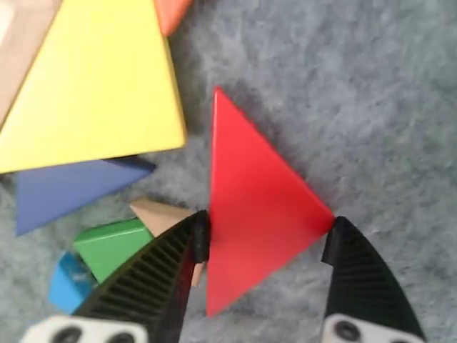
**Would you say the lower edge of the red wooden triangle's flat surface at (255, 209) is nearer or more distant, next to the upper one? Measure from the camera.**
More distant

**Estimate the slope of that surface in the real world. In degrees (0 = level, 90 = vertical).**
4 deg

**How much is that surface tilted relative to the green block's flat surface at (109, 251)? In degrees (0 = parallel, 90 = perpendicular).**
3 deg

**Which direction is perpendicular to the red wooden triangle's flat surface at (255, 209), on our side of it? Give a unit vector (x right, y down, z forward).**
x=0.01, y=0.48, z=-0.88

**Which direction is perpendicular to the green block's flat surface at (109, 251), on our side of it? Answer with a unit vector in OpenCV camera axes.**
x=-0.04, y=0.49, z=-0.87

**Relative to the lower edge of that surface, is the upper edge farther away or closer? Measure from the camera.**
Closer

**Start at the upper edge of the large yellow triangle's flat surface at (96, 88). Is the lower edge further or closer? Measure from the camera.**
Further

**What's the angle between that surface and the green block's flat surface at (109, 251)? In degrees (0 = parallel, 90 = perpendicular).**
4 deg

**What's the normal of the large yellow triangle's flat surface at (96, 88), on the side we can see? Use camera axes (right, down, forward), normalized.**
x=-0.06, y=0.44, z=-0.90

